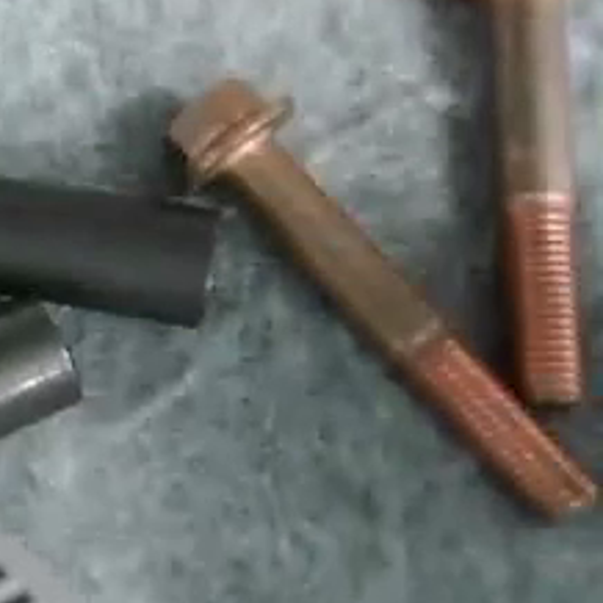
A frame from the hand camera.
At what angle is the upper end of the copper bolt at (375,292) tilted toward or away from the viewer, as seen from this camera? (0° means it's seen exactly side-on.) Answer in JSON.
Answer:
{"direction": "away", "degrees": 1}
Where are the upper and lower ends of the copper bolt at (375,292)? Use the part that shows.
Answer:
(200,96) and (569,514)
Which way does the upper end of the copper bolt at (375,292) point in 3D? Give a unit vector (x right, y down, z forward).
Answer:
x=-0.62, y=-0.79, z=0.03
